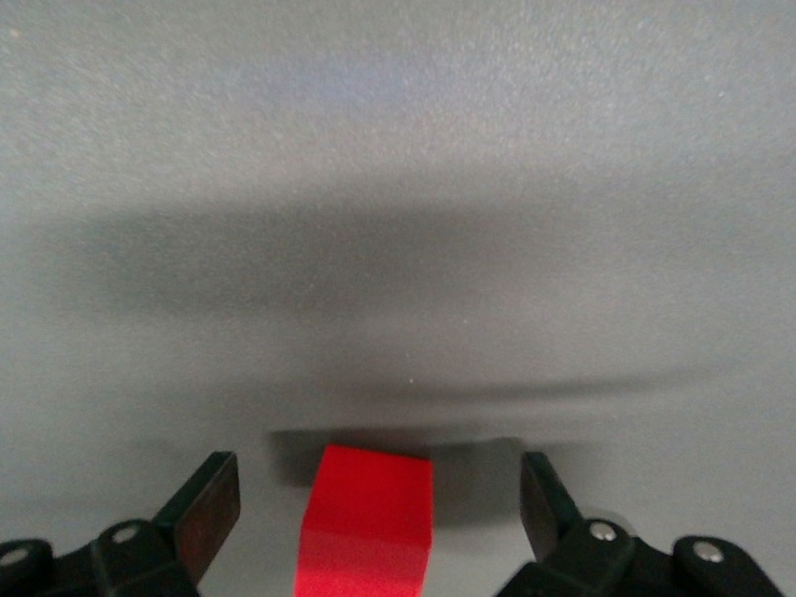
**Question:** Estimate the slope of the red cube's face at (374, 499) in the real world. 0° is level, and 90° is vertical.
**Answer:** 87°

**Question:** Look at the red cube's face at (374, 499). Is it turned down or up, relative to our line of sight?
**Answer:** up

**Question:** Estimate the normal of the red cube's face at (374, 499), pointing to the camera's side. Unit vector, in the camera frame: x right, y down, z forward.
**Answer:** (0.12, -0.93, -0.34)

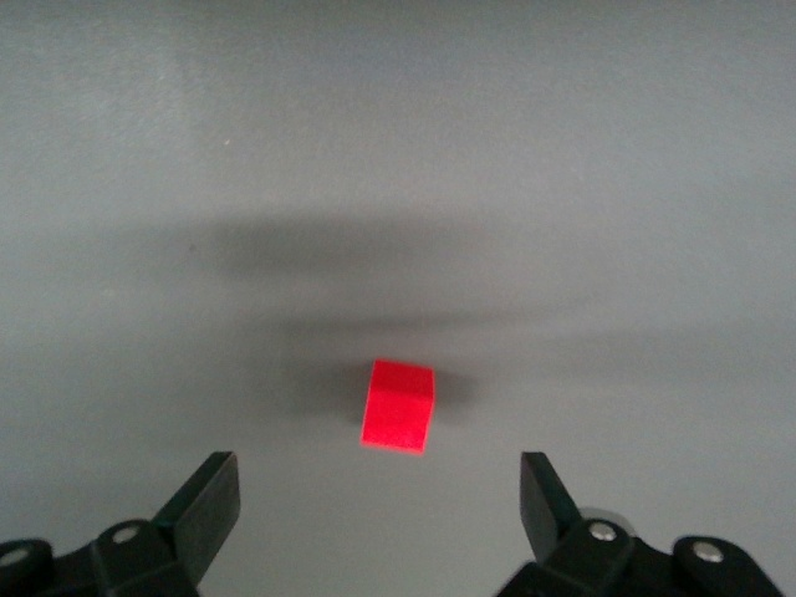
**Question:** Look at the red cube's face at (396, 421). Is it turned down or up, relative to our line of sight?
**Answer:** down

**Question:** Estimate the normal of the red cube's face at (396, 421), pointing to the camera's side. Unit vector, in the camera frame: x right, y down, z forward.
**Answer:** (-0.04, 0.31, -0.95)

